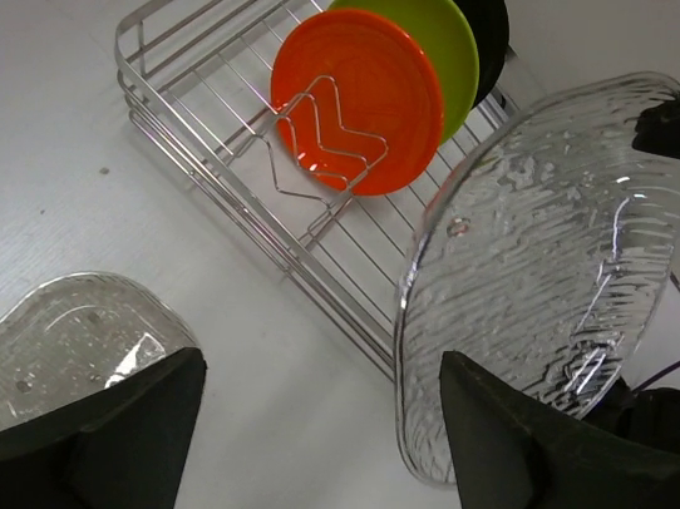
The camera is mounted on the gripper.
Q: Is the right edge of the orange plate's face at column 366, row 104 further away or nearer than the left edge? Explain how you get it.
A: Normal (right, down, forward): [-0.40, 0.51, -0.76]
Result: nearer
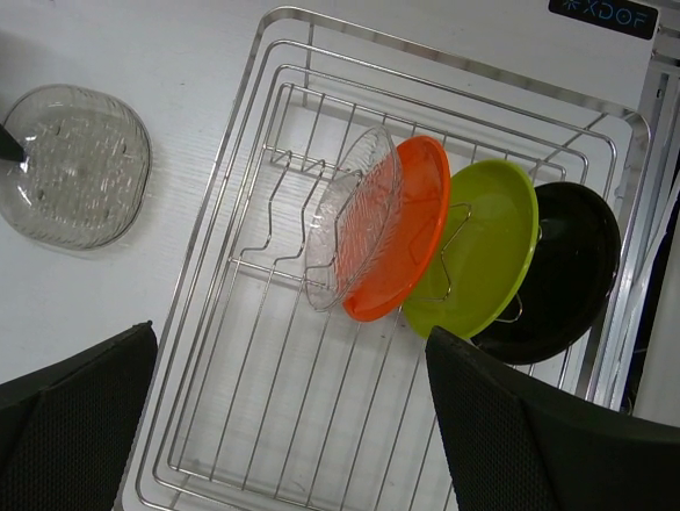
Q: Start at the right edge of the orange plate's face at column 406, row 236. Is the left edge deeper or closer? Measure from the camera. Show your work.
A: Normal (right, down, forward): [-0.84, -0.34, -0.43]
Result: deeper
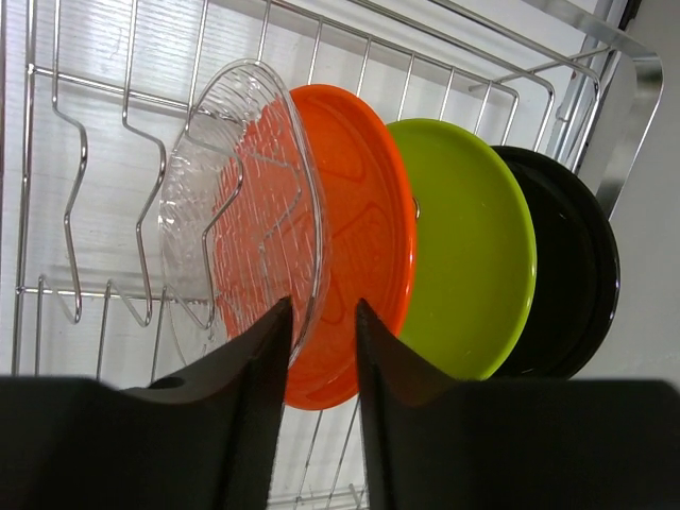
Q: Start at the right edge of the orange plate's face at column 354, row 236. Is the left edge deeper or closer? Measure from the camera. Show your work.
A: Normal (right, down, forward): [-0.69, -0.05, -0.72]
Result: deeper
